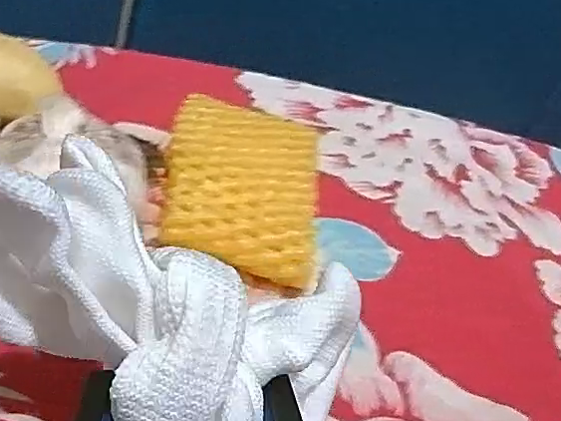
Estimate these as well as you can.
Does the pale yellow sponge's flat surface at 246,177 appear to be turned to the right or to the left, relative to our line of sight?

To the right

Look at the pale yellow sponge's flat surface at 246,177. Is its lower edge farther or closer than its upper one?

Closer

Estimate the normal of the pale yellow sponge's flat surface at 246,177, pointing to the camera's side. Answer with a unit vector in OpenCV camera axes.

[0.27, -0.71, -0.65]

